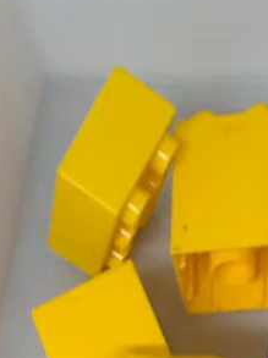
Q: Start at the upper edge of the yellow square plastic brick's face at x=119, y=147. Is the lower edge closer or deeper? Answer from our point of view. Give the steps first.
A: Normal (right, down, forward): [0.12, -0.43, -0.89]
Result: Closer.
